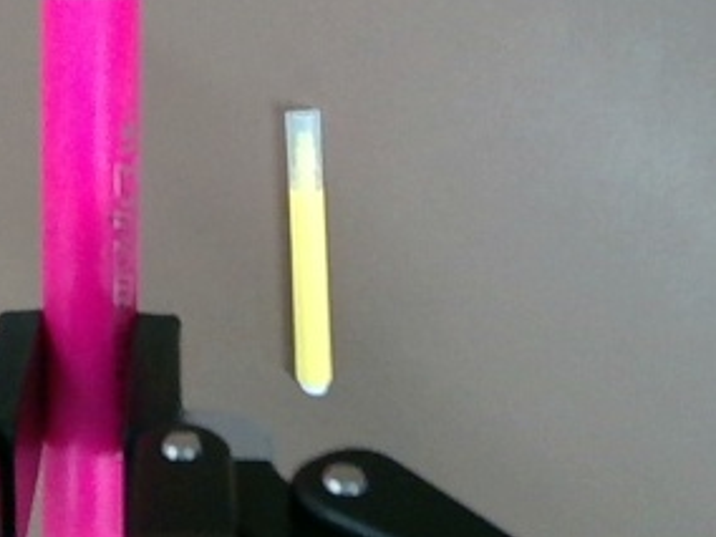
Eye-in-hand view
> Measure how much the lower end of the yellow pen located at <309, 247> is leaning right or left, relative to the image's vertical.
2° right
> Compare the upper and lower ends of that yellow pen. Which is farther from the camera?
Lower
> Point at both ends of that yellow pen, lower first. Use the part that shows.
<315, 394> and <303, 109>
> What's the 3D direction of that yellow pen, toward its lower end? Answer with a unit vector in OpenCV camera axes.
[0.01, 0.92, 0.40]
